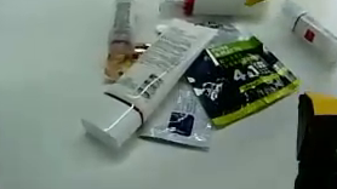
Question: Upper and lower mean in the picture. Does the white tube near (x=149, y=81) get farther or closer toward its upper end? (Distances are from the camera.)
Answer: farther

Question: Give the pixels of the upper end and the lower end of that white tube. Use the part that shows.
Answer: (x=200, y=18) and (x=94, y=139)

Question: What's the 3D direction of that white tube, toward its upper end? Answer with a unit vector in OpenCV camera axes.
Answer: [0.47, -0.66, 0.59]

